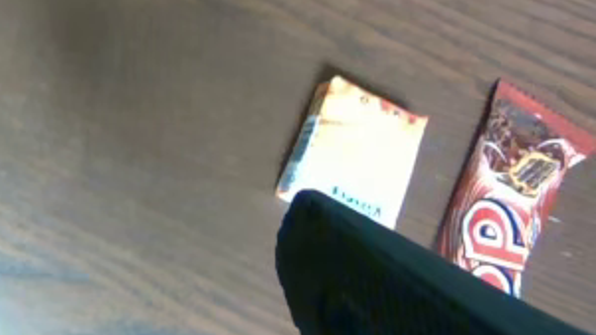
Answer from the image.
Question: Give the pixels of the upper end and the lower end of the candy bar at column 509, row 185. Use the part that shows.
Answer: column 544, row 92 and column 474, row 278

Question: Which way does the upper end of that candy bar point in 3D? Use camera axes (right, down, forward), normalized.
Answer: (0.42, -0.82, 0.38)

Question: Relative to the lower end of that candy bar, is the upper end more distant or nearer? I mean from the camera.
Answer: more distant

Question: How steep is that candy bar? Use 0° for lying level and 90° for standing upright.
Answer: 7°

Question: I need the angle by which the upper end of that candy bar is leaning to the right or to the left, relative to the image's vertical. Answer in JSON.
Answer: {"direction": "right", "degrees": 20}

